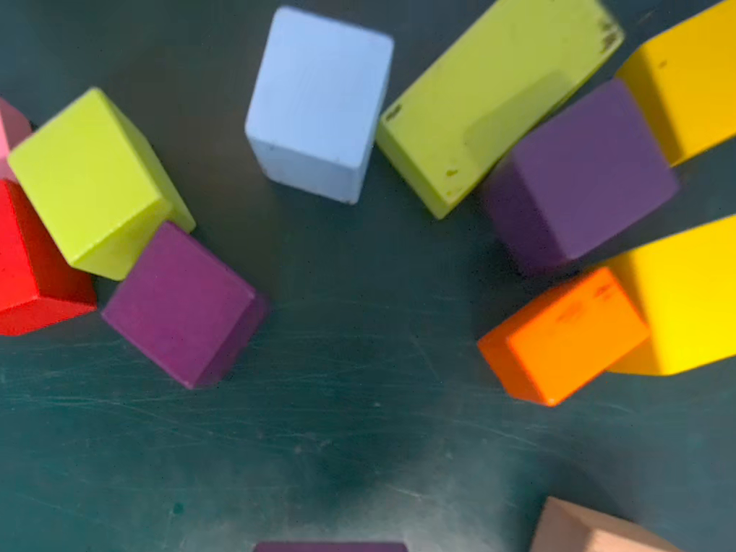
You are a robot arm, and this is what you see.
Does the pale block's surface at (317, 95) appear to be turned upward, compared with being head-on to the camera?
Yes

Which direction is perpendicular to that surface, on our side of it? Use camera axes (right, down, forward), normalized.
(0.05, -0.13, -0.99)

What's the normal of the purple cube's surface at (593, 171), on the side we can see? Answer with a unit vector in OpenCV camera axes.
(0.03, -0.14, -0.99)

